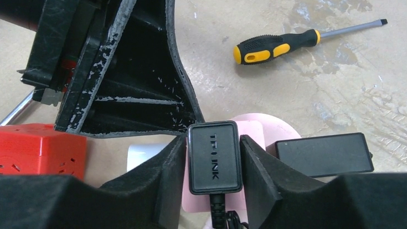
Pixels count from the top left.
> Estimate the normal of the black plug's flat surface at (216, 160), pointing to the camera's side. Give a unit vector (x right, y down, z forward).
(-0.11, -0.31, -0.94)
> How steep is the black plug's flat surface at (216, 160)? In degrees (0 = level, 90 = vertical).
3°
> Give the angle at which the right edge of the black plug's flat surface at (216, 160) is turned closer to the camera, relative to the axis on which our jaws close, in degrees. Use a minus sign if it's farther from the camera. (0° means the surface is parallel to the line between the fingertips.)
4
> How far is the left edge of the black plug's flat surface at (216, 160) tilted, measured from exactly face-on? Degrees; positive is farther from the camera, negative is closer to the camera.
3
